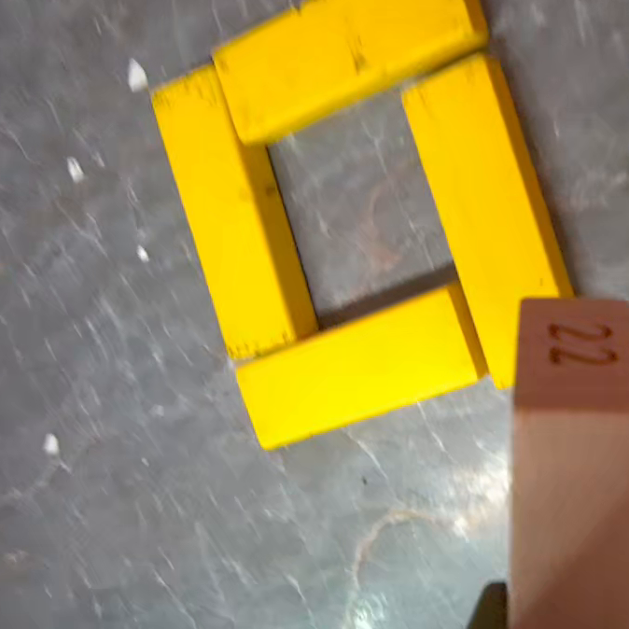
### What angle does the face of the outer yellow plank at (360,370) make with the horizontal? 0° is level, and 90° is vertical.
1 deg.

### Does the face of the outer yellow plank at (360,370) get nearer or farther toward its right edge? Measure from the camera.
Nearer.

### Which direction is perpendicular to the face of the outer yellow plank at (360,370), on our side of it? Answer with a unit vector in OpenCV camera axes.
(-0.59, 0.17, -0.79)

